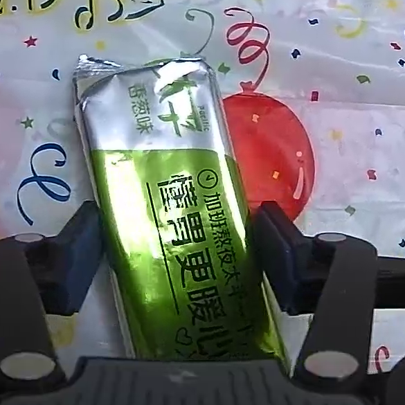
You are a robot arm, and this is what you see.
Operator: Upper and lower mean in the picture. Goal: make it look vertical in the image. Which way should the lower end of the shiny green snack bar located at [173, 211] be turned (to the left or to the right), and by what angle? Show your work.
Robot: Ends: lower [204, 373]; upper [143, 48]
Result: Turn it left by 11°.
